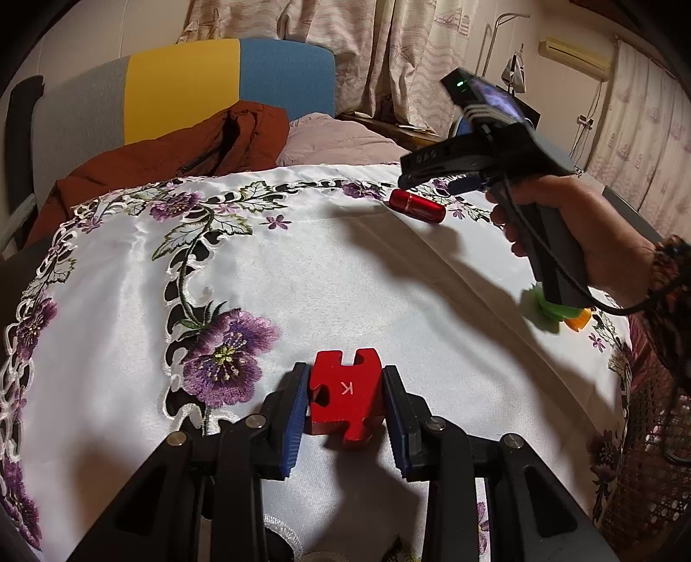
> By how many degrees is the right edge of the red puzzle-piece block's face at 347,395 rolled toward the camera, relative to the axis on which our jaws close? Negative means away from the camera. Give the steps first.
Normal (right, down, forward): x=0.02, y=-0.74, z=-0.67
Line between the fingertips: x=1.00, y=0.01, z=0.02
Result: 0
